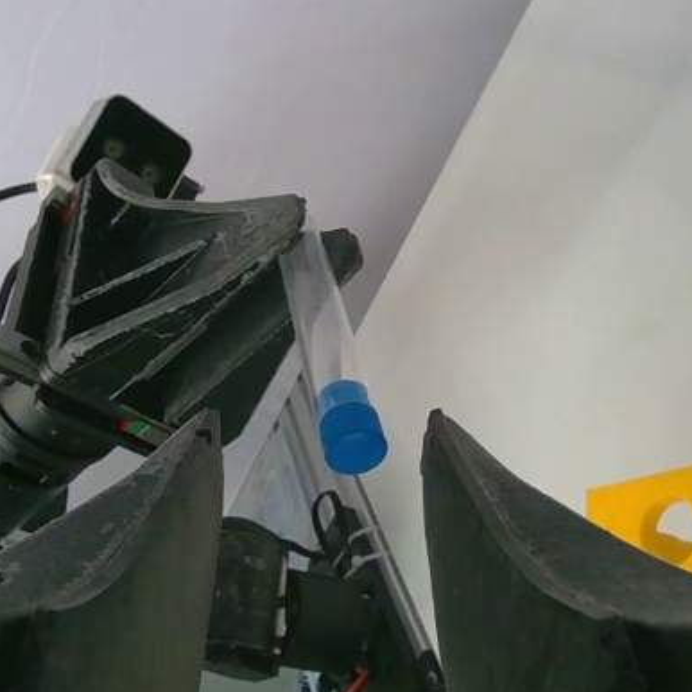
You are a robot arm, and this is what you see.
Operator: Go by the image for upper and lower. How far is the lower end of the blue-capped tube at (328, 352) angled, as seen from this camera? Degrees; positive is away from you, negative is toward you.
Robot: -50
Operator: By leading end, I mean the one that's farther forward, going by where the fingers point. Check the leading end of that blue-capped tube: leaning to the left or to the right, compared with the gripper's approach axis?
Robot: Left.
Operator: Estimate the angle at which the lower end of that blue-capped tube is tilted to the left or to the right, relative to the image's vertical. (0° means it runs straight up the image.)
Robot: Right by 15°.
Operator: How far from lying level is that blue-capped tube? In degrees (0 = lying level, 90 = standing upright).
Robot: 4°.
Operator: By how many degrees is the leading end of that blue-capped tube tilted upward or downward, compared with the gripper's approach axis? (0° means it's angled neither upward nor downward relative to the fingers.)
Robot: Down by 11°.
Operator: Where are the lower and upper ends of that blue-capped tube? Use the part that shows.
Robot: (362, 473) and (295, 231)
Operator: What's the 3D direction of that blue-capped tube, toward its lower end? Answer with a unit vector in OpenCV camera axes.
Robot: x=0.19, y=0.63, z=-0.75
